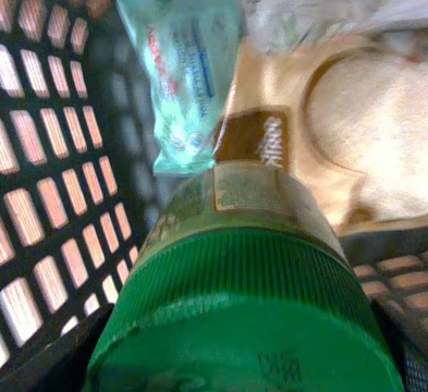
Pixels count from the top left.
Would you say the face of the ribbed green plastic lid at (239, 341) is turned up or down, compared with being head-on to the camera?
Down.

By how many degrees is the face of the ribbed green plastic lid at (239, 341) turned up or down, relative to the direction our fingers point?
5° up.

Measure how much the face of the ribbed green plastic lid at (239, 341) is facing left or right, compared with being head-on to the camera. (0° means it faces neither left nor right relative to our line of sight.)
0°.

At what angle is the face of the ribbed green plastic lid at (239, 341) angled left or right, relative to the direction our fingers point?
1° right.

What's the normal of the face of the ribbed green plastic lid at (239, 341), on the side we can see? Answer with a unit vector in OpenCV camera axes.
[-0.07, 0.35, -0.93]

